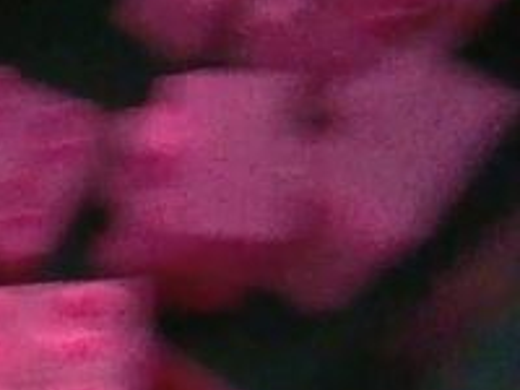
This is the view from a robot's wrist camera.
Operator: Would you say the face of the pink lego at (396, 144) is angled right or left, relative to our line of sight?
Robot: right
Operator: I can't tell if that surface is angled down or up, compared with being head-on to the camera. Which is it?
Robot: up
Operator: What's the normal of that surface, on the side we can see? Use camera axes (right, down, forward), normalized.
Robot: (0.29, -0.51, -0.81)
